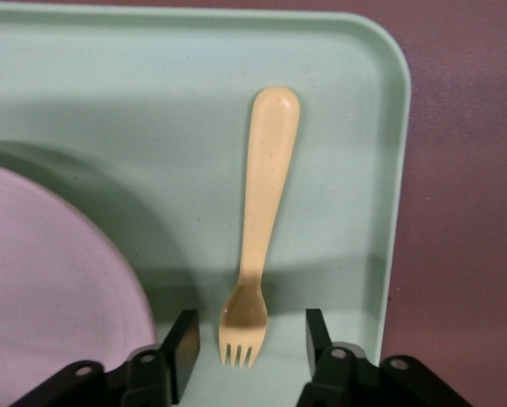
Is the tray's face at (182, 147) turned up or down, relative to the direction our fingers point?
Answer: down
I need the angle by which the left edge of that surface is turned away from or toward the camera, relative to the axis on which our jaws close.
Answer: toward by 2 deg
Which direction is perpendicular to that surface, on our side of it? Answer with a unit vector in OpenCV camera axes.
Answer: [-0.02, 0.26, -0.97]
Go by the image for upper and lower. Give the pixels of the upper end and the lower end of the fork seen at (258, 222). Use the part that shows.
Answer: (278, 85) and (237, 365)
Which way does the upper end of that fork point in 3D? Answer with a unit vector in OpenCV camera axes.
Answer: [0.13, -0.96, -0.26]
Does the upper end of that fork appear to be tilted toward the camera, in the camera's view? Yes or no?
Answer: yes
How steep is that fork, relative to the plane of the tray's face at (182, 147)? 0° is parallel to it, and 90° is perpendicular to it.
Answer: 0 deg
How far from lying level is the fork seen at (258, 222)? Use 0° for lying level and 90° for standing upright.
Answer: 1 deg
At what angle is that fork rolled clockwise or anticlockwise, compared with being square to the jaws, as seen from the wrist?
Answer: clockwise by 9 deg
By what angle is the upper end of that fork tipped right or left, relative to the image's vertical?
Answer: right by 8 deg
